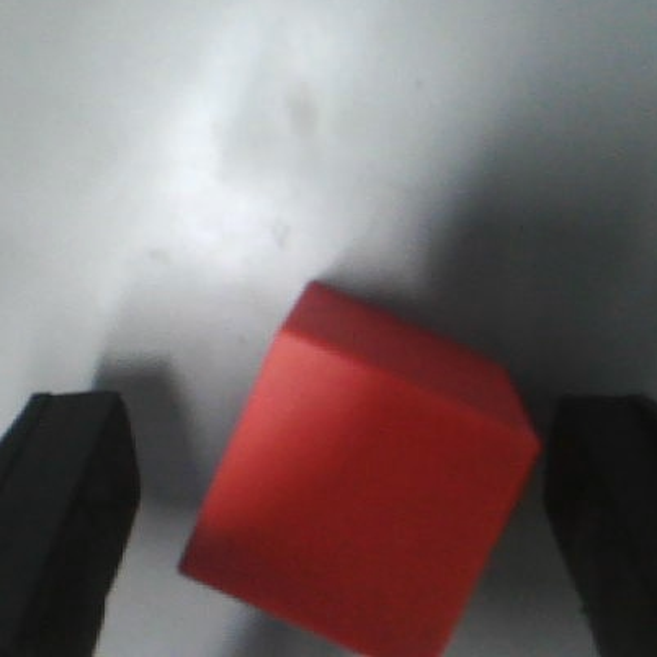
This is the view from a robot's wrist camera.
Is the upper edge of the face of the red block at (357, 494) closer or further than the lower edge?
closer
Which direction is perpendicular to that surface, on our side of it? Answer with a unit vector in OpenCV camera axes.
x=-0.10, y=0.17, z=-0.98
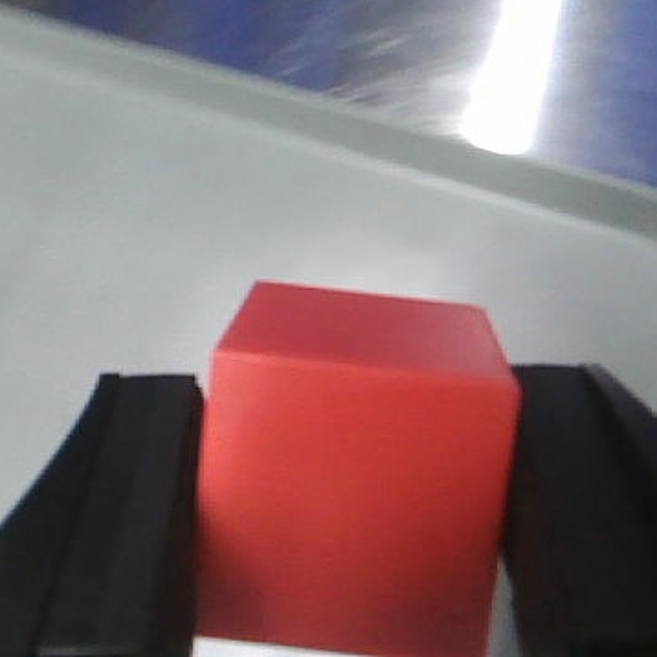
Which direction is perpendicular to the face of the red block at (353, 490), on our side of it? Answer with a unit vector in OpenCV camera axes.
x=-0.03, y=0.28, z=-0.96
